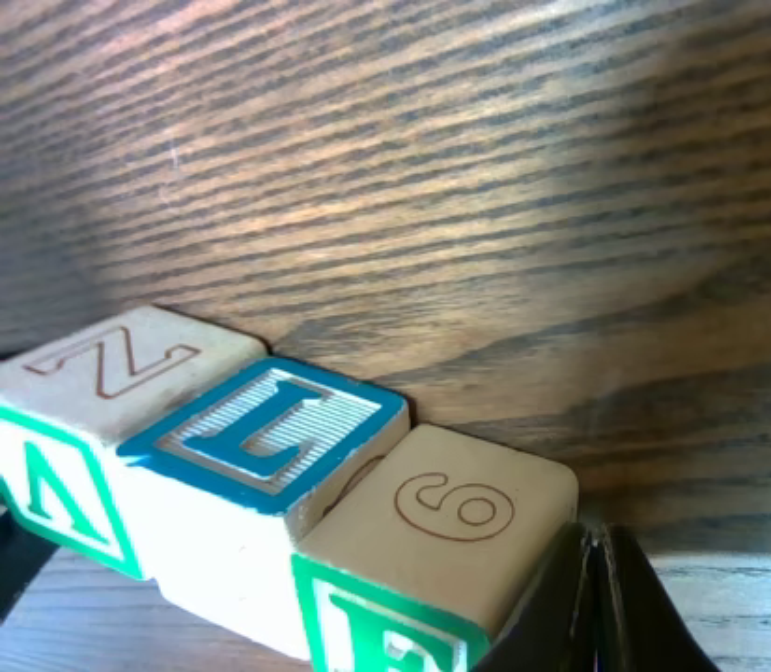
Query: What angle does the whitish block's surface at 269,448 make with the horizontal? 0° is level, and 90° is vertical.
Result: 89°.
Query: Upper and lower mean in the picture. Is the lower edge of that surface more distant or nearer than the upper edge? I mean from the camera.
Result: Nearer.
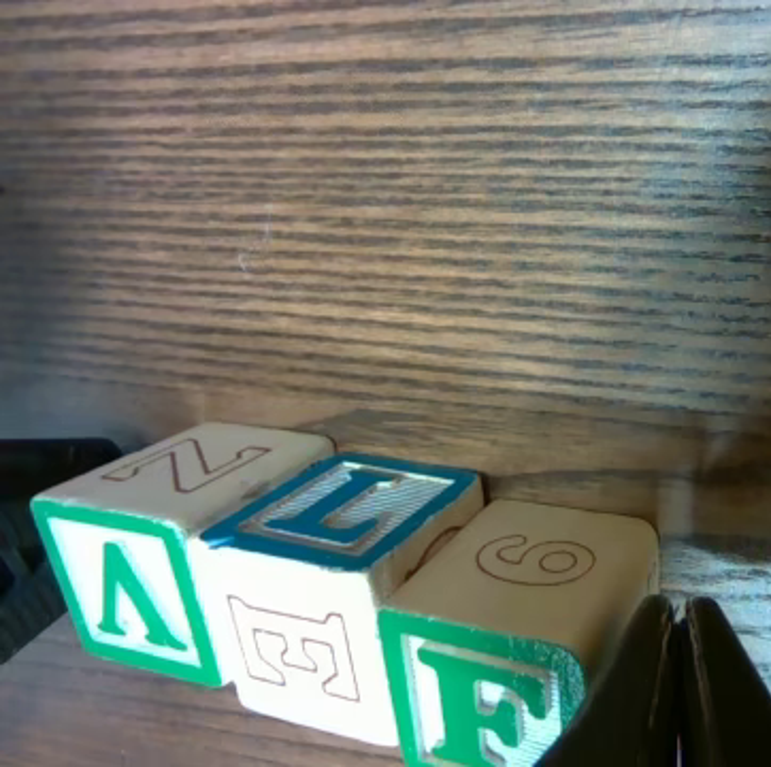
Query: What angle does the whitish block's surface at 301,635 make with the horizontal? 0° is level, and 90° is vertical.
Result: 1°.
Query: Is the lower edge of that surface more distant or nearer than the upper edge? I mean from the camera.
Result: More distant.
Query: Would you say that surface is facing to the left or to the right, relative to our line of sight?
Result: To the left.
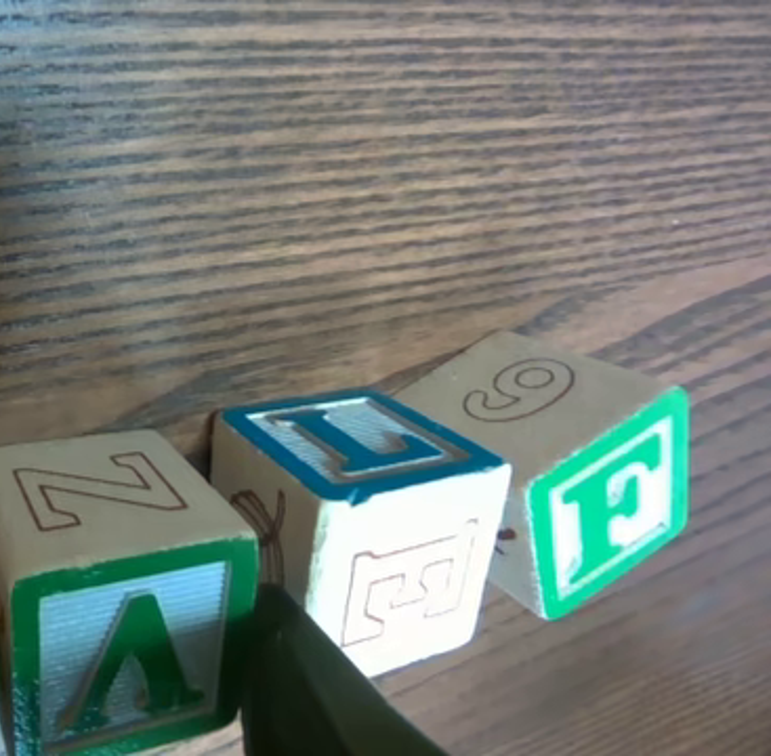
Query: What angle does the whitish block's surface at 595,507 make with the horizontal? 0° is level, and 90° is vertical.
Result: 3°.
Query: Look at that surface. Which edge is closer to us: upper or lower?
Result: The upper edge.
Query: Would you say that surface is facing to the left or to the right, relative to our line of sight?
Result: To the right.
